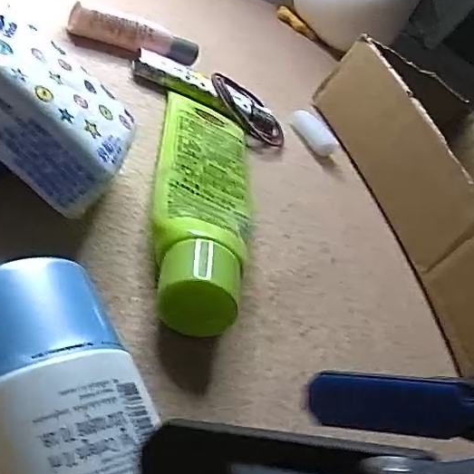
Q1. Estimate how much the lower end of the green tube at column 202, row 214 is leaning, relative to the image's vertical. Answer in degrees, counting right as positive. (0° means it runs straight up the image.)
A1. -1

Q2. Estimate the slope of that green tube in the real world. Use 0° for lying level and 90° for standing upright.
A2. 7 degrees

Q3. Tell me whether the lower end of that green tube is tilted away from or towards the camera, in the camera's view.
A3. towards

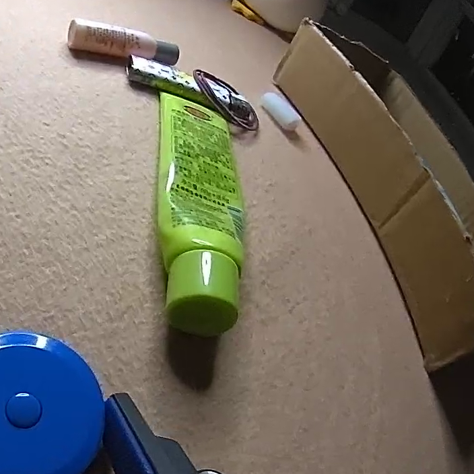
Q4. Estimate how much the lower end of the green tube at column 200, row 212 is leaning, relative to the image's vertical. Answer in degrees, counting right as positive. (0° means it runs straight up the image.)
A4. 2

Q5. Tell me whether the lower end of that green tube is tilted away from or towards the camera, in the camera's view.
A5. towards

